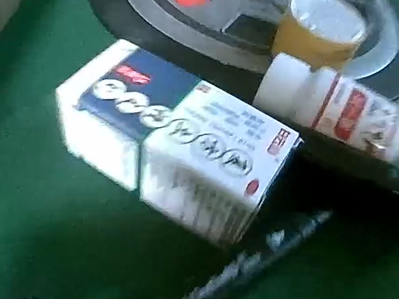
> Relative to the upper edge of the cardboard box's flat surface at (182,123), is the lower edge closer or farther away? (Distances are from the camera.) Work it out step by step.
Normal (right, down, forward): x=0.14, y=-0.58, z=-0.80
Result: closer
